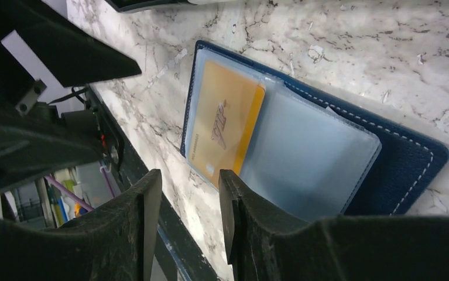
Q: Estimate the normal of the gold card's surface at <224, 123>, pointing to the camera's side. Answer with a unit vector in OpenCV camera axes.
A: (-0.74, 0.19, -0.64)
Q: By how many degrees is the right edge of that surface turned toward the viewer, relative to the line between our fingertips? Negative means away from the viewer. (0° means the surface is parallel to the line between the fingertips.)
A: 53
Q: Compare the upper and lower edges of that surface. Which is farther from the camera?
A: lower
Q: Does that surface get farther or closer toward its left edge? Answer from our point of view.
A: farther
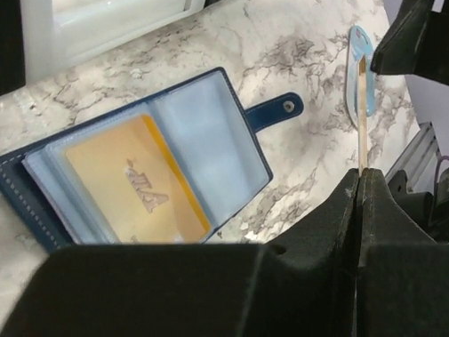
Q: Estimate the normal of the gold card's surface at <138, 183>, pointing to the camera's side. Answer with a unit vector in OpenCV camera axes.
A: (0.70, -0.15, -0.70)
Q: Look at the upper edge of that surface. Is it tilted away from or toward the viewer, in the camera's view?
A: away
